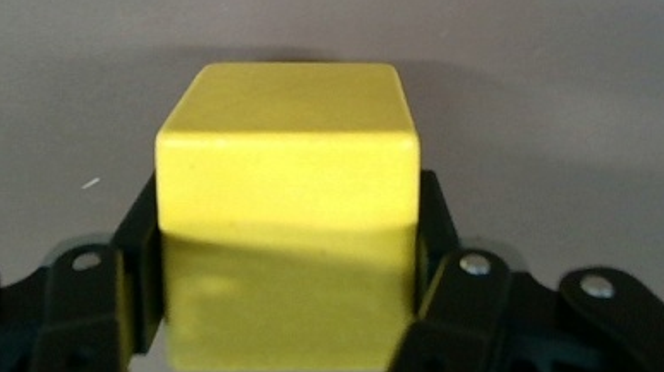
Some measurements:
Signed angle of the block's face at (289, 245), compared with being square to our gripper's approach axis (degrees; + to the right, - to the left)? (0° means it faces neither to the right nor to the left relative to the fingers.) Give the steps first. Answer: Normal (right, down, forward): [0.01, 0.42, -0.91]
Fingers: [0.01, -0.42, 0.91]
Result: 1
